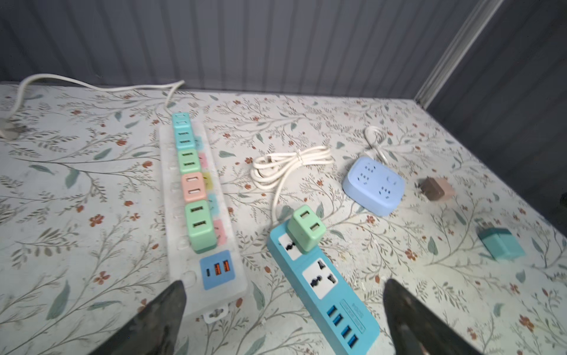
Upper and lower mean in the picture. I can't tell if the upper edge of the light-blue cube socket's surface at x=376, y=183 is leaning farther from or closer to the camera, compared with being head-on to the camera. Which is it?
Farther.
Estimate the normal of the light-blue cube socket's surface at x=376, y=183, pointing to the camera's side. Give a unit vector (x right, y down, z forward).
[0.16, -0.65, -0.74]
